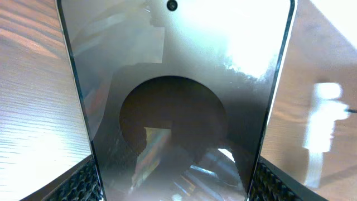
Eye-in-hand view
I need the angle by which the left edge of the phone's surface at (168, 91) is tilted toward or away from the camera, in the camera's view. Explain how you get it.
Normal (right, down, forward): x=-0.04, y=0.43, z=-0.90
Result: 6° away
